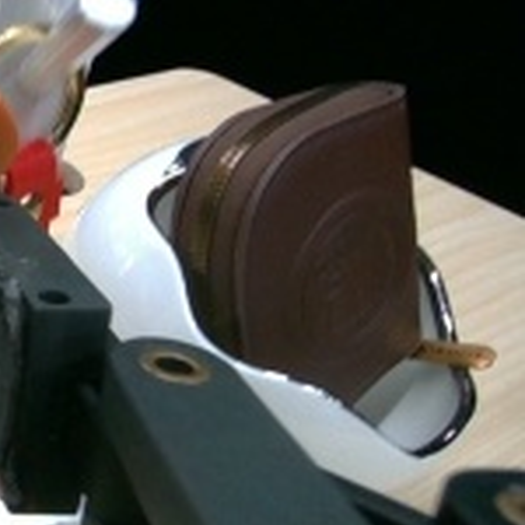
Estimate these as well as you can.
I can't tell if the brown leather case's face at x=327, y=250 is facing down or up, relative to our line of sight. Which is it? Down
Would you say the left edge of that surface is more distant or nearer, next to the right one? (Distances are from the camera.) Nearer
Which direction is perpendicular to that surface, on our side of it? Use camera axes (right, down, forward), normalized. (0.77, 0.24, -0.59)
